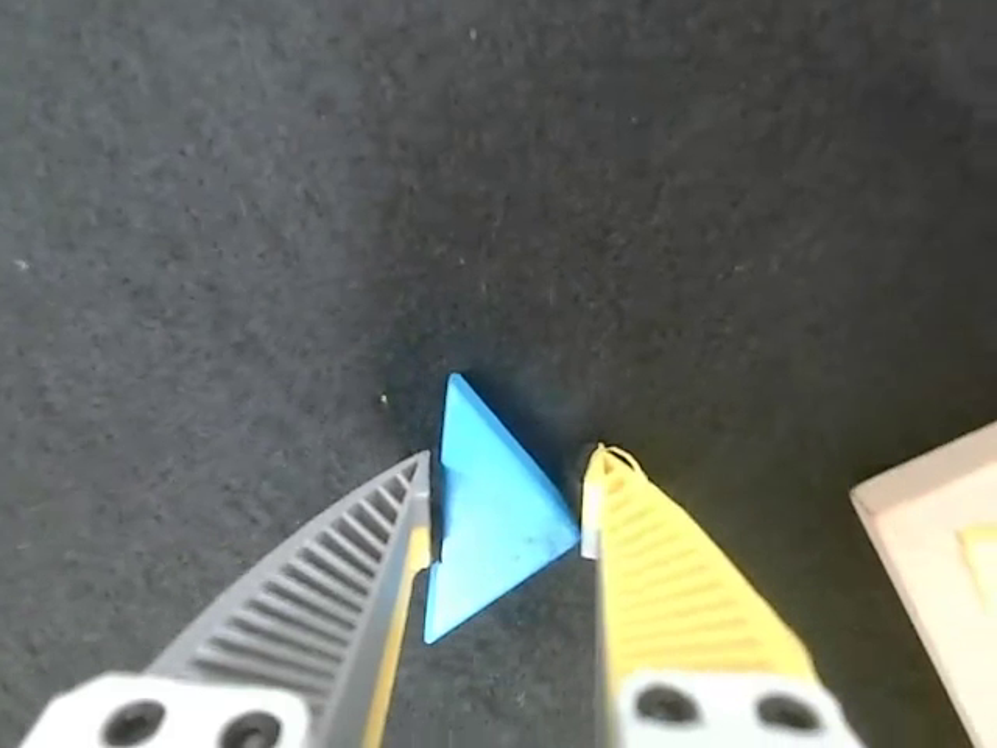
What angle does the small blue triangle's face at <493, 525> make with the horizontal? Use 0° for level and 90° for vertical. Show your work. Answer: Normal (right, down, forward): [-0.10, 0.34, -0.94]
Up: [-0.03, 0.41, -0.91]
Result: 6 deg
